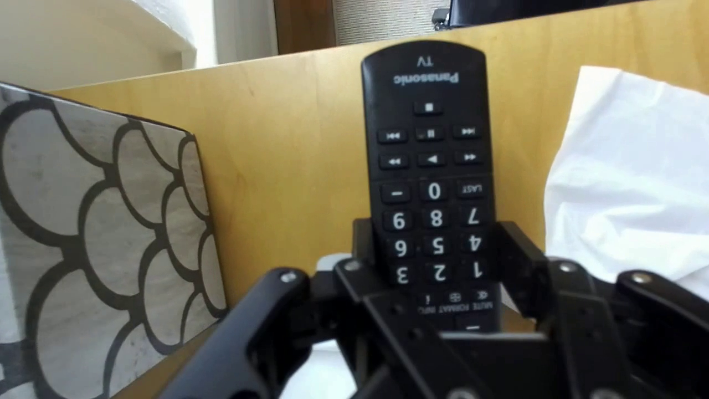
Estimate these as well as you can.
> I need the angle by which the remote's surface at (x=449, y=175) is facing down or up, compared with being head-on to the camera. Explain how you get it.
Normal (right, down, forward): x=0.04, y=0.01, z=-1.00
Result: up by 3°
